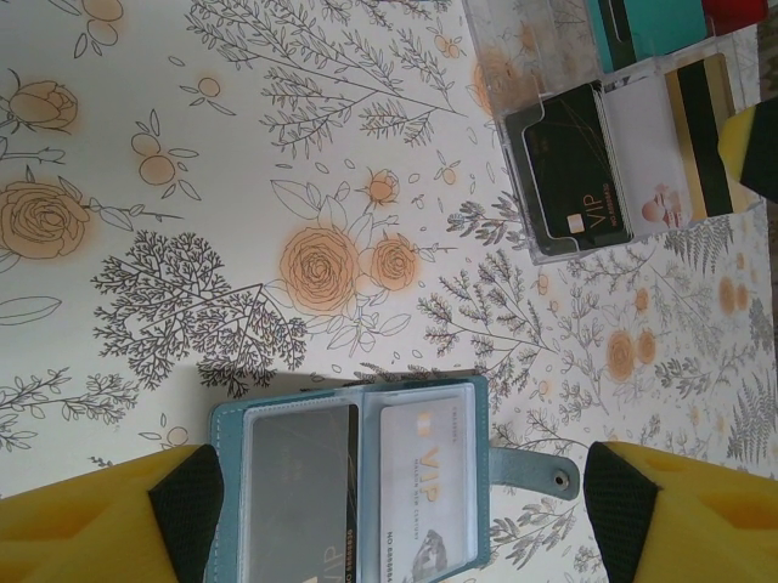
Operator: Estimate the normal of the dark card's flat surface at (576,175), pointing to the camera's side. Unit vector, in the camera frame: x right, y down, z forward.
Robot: x=-0.60, y=0.30, z=-0.74
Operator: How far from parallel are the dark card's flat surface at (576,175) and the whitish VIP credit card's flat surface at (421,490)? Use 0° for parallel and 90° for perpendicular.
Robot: 78 degrees
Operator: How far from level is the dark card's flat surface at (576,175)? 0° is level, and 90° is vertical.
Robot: 76 degrees
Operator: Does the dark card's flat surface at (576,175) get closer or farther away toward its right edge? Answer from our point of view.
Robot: Closer
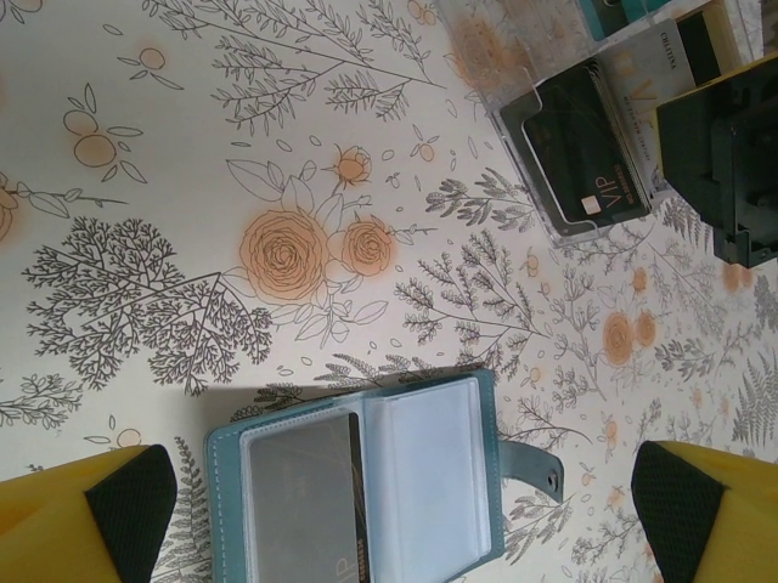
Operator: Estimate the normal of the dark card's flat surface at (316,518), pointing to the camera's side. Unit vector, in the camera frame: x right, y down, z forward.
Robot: x=0.61, y=0.01, z=-0.79
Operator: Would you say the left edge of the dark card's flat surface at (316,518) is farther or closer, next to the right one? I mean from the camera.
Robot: Closer
